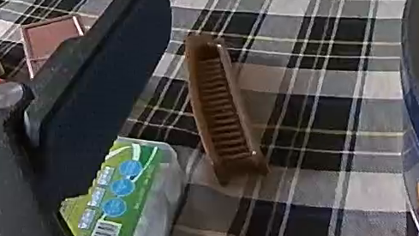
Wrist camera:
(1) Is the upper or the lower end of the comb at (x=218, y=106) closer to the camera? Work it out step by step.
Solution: Ends: upper (x=200, y=31); lower (x=240, y=180)
Axis, lower to upper (right, down, forward): (-0.14, -0.68, 0.72)
Result: Lower.
